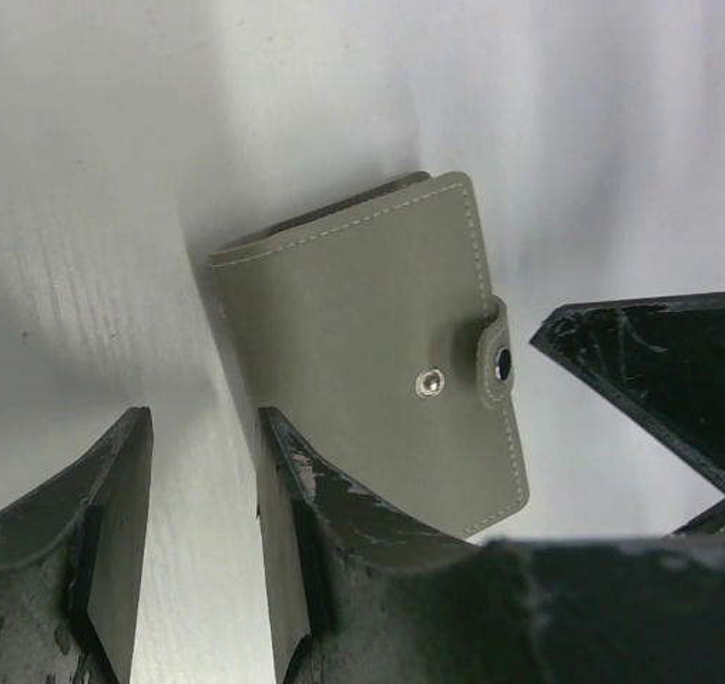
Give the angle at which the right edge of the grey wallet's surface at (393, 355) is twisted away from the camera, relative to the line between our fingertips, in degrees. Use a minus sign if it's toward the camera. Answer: 15
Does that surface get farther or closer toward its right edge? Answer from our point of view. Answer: farther
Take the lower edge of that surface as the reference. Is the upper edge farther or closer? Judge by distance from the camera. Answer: closer
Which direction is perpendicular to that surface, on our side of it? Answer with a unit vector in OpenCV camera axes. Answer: [0.47, 0.22, -0.85]
